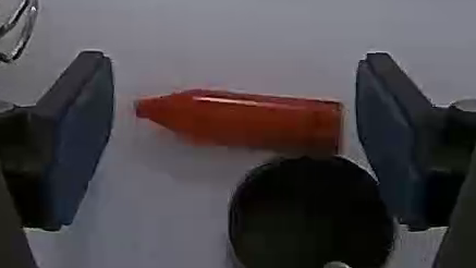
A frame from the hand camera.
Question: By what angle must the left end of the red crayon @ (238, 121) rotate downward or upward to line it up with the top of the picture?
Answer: turn it downward by 6 deg

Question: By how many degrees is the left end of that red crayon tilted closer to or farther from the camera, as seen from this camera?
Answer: 0 deg

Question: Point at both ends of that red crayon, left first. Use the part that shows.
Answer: (134, 108) and (343, 131)

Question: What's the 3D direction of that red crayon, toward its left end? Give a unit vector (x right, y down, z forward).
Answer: x=-0.99, y=-0.11, z=0.00

